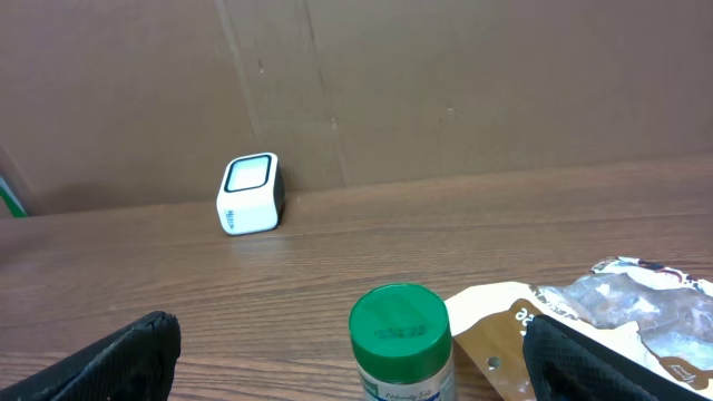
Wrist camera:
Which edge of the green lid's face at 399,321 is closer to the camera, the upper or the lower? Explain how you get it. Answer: Normal (right, down, forward): x=-0.15, y=-0.85, z=-0.50
Result: the lower edge
